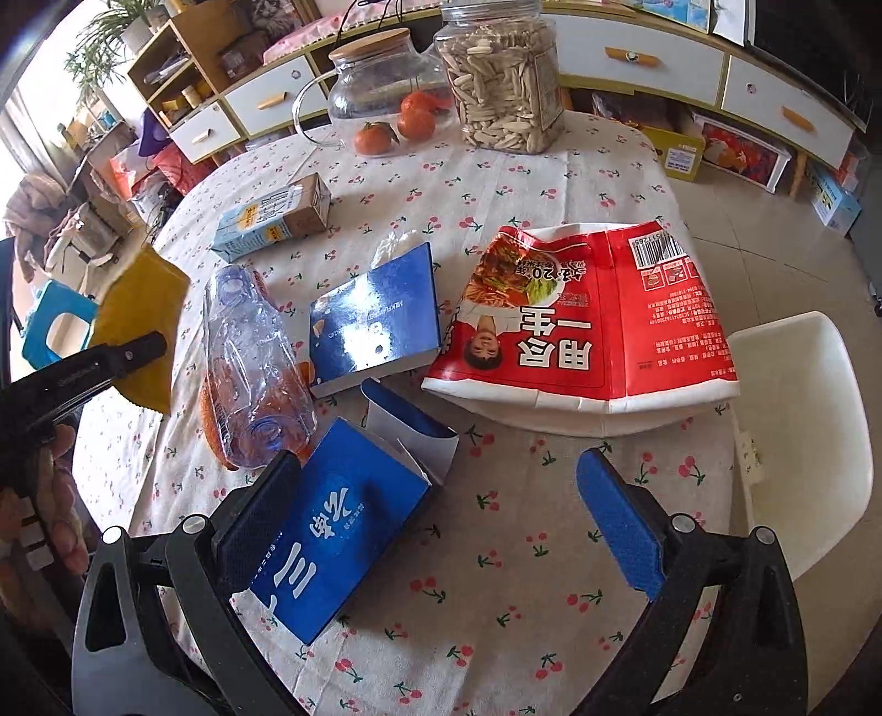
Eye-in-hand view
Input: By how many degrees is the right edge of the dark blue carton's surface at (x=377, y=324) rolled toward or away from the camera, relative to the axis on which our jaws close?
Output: toward the camera by 32 deg
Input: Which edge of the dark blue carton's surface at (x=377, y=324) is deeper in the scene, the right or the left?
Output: the left edge
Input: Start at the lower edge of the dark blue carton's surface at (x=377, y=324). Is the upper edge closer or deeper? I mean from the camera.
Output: deeper
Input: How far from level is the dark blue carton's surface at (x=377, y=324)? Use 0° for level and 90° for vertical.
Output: 23 deg
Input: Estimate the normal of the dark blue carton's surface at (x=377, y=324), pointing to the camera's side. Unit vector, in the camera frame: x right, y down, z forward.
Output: (-0.53, -0.20, -0.82)
